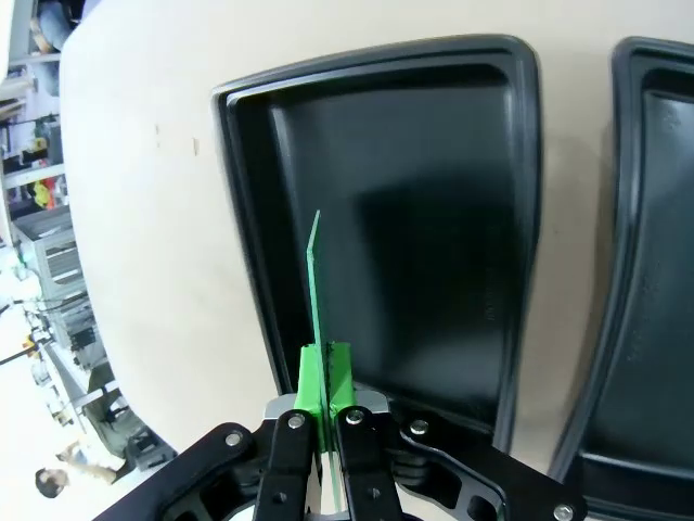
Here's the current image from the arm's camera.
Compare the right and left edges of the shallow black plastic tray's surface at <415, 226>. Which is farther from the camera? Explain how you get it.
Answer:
Normal (right, down, forward): [-0.56, 0.29, -0.77]
Result: The left edge.
